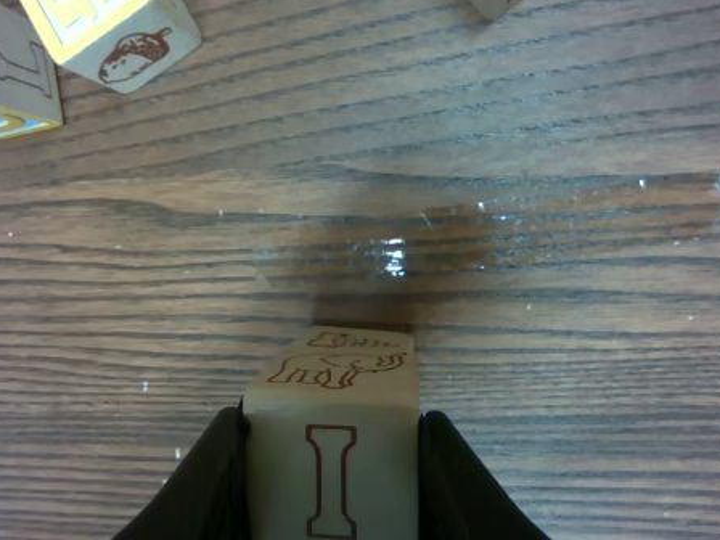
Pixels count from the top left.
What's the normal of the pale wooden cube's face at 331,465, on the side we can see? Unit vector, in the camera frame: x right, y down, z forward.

[-0.07, 0.01, -1.00]

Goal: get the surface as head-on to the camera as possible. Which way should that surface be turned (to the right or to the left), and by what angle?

turn it right by 7°

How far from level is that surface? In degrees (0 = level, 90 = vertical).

5°

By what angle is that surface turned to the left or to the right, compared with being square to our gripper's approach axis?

left by 5°

